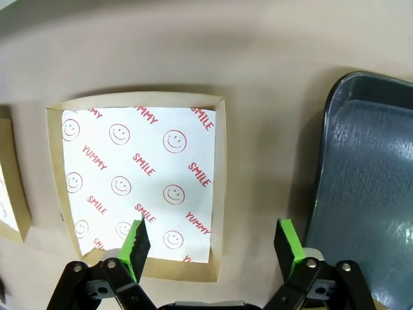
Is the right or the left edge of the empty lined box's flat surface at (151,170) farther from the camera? Left
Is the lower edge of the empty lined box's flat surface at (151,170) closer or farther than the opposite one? Farther
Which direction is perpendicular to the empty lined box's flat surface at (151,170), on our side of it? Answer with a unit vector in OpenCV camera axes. [-0.08, 0.29, -0.95]
